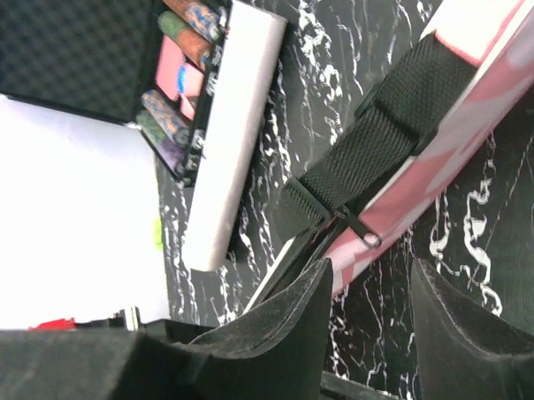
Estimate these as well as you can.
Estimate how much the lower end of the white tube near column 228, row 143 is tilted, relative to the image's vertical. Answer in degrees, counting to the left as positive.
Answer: 13
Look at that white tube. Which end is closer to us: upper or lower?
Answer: the upper end
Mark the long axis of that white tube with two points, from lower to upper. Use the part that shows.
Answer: column 199, row 270 and column 260, row 8
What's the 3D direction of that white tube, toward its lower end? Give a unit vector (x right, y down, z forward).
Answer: x=-0.25, y=0.86, z=0.44
